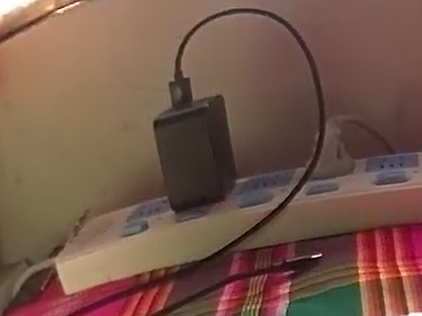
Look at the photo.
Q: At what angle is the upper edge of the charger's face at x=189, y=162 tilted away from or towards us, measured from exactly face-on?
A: Towards by 17 degrees
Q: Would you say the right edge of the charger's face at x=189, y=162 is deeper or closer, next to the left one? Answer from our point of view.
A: Closer
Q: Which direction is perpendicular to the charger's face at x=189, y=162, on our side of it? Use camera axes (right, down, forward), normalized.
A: (-0.18, 0.29, -0.94)
